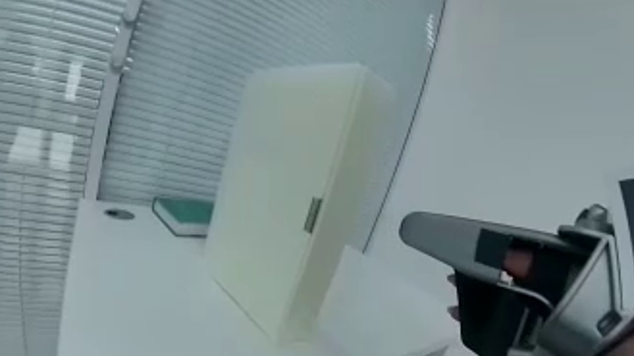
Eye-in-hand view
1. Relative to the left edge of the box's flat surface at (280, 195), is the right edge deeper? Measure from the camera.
No
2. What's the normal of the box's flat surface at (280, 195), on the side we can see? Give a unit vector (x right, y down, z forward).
[-0.66, -0.18, -0.73]
